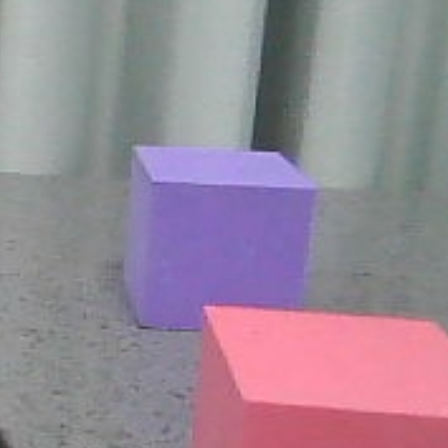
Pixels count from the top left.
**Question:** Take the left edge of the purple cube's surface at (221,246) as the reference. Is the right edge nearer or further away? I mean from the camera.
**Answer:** Further away

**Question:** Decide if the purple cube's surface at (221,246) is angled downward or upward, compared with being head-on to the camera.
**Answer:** Downward

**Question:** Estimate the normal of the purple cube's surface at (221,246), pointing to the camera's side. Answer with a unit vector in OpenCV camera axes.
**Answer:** (0.20, 0.32, -0.93)

